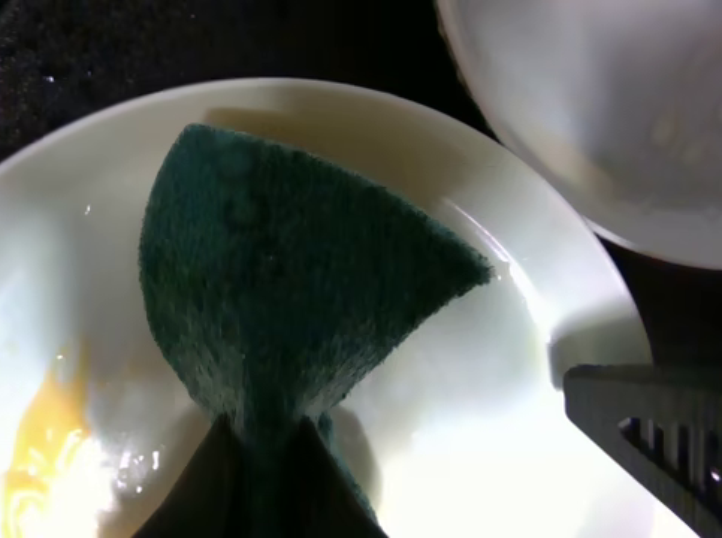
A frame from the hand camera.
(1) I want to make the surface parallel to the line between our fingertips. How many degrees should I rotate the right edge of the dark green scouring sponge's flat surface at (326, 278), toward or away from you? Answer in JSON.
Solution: {"turn": "toward", "degrees": 3}
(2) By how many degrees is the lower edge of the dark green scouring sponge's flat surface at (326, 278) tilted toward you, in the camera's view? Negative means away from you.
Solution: 3
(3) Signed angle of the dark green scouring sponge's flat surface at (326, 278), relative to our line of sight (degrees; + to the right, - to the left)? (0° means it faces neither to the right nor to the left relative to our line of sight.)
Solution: 11
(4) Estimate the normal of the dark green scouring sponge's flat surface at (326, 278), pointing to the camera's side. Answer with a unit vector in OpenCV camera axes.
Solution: (0.26, -0.06, -0.96)
